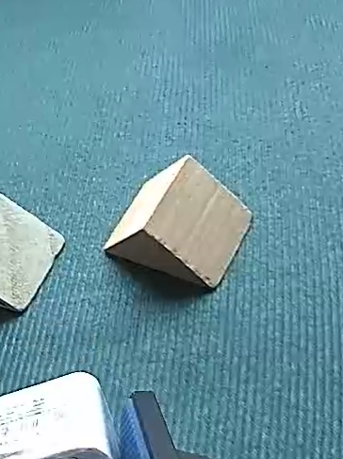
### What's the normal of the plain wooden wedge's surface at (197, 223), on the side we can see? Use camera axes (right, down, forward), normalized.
x=0.51, y=-0.20, z=-0.84

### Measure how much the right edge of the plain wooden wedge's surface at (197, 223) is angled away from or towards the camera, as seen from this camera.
34 degrees away from the camera.

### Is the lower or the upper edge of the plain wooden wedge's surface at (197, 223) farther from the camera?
The upper edge.

